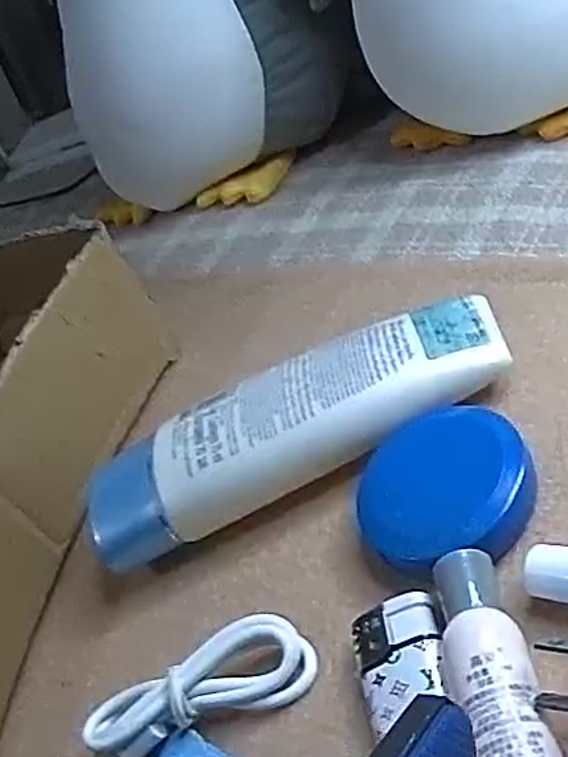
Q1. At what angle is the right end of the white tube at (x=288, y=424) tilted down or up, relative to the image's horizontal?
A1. 29° up.

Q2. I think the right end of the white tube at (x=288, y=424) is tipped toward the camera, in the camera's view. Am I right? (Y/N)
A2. Y

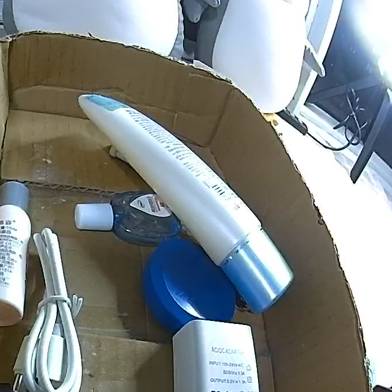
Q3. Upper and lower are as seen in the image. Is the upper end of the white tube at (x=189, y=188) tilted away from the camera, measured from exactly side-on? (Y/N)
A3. Y

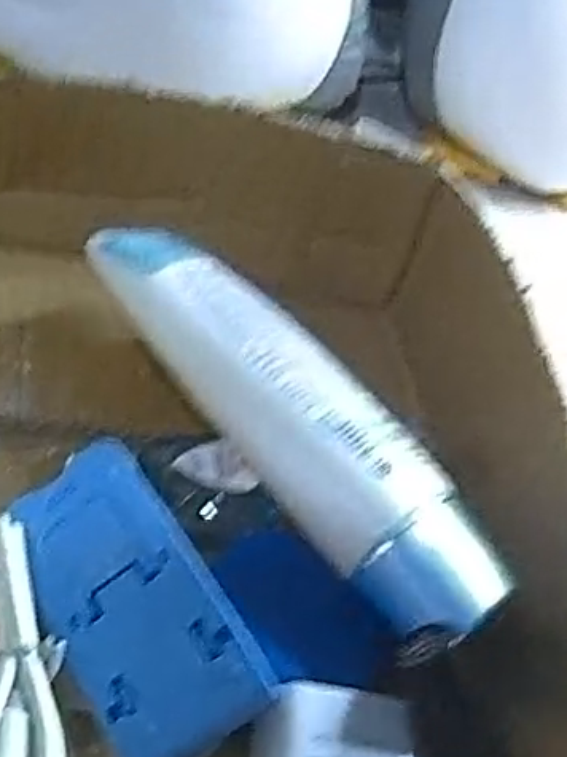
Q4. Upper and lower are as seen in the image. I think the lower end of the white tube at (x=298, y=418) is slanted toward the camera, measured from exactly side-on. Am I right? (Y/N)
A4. Y

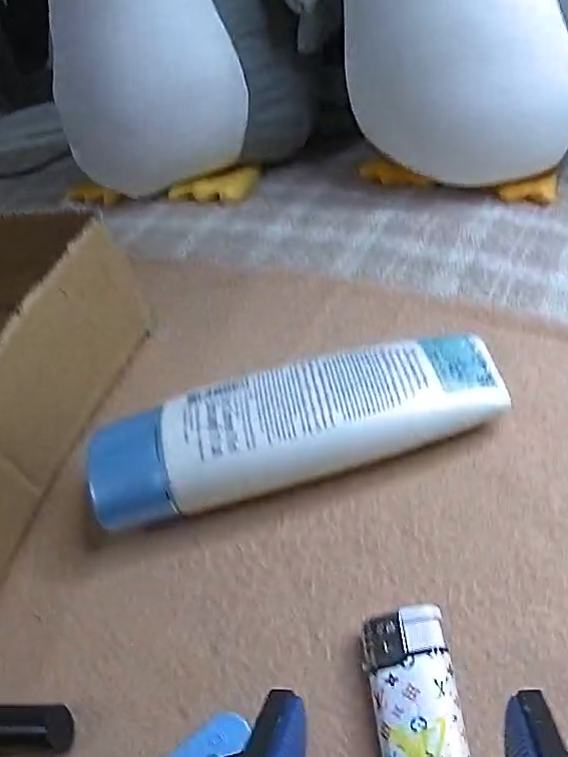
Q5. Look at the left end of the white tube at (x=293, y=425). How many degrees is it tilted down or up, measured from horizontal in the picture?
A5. 16° down.

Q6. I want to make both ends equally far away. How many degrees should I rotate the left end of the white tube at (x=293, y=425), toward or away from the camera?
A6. Turn it 2° toward the camera.

